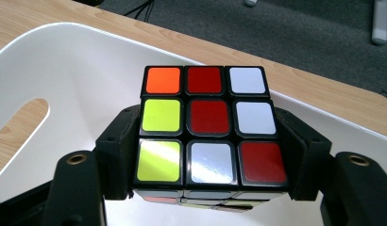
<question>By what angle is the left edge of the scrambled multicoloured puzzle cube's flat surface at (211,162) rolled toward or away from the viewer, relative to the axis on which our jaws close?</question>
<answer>1° away</answer>
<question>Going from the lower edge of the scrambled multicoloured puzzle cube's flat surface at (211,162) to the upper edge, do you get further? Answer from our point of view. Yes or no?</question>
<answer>yes</answer>
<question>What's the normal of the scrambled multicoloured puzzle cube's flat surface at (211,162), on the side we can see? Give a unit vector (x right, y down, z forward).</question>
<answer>(0.01, -0.47, -0.88)</answer>
